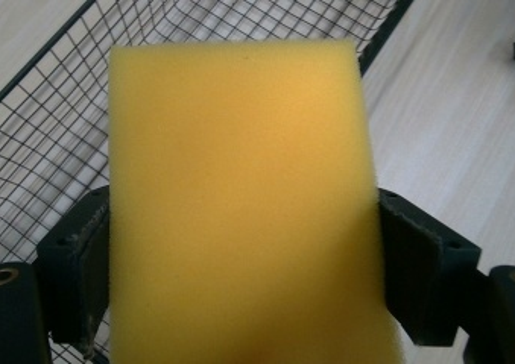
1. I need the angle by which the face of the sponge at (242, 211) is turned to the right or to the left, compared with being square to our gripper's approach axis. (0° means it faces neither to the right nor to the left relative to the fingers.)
To the right by 3 degrees.
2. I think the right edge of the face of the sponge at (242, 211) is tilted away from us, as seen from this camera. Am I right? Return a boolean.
True
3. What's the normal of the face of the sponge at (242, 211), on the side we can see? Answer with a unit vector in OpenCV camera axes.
[0.19, -0.13, -0.97]
